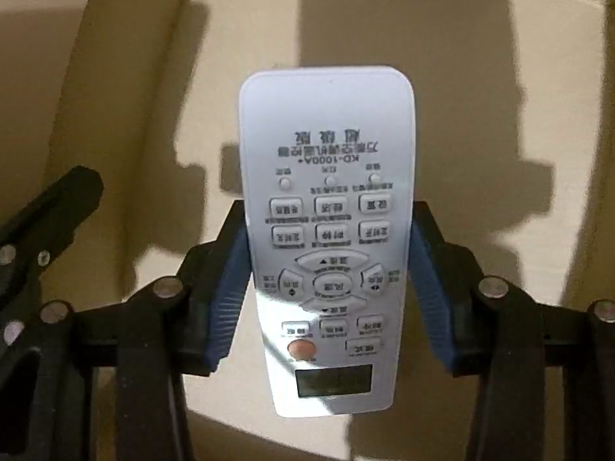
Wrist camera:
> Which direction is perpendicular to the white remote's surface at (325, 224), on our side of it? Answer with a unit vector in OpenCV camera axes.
[0.02, 0.37, -0.93]
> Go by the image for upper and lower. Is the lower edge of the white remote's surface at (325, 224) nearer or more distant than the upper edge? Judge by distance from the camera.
more distant
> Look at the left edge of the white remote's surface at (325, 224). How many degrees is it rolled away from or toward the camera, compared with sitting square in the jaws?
4° toward the camera
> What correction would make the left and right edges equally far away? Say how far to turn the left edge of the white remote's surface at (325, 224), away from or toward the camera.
turn it 4° away from the camera
